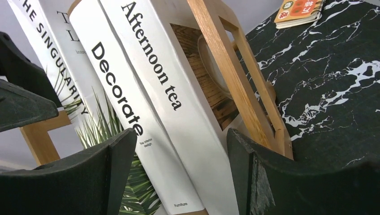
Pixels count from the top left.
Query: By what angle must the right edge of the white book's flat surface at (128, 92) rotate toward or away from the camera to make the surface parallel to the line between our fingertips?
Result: Turn it 20° away from the camera
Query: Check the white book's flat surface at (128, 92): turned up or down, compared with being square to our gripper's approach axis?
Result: Up
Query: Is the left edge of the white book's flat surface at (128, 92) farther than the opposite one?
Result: Yes
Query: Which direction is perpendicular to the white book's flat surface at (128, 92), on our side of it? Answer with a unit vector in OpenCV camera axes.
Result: x=-0.34, y=0.18, z=-0.92
